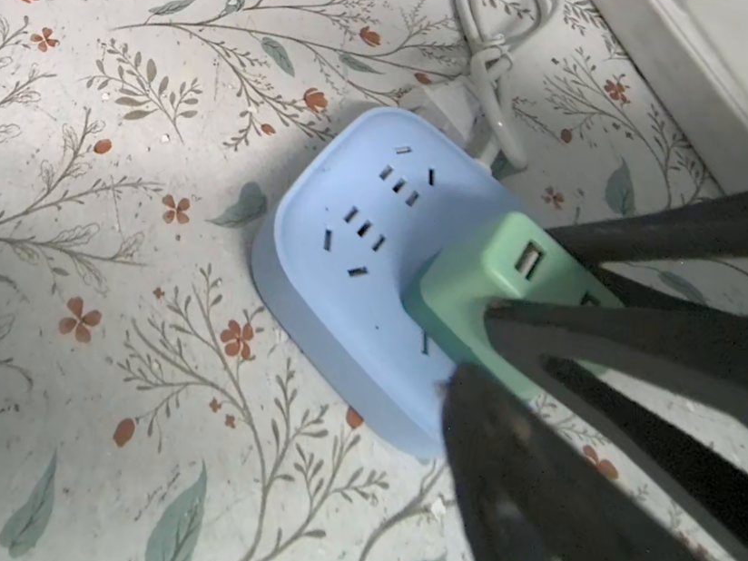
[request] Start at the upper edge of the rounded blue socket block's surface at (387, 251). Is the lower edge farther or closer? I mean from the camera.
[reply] Closer
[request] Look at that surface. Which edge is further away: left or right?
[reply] Right
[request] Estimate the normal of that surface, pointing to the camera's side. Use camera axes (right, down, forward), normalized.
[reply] x=0.47, y=-0.29, z=-0.83
